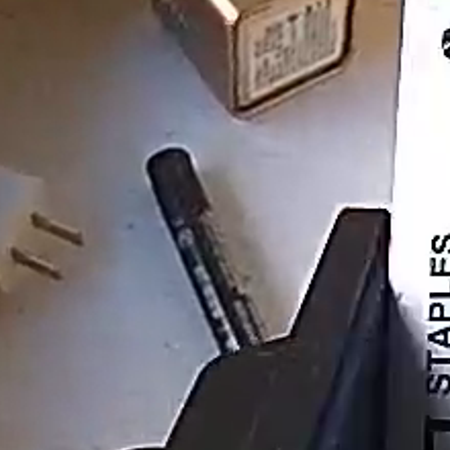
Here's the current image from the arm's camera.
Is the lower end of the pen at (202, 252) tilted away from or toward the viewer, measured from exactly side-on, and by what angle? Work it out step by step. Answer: Ends: lower (244, 353); upper (161, 150)
Axis, upper to lower (right, down, forward): (0.33, 0.81, -0.48)
Result: Toward the viewer by 28 deg.
